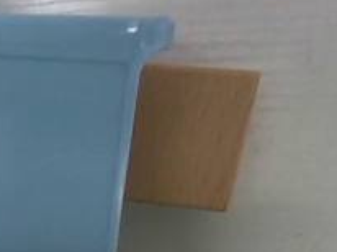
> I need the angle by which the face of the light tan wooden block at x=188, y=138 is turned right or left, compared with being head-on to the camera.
Right by 1°.
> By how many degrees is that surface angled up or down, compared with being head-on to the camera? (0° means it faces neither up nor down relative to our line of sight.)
Down by 7°.
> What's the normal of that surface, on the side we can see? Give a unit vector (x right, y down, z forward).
x=0.00, y=0.11, z=-0.99
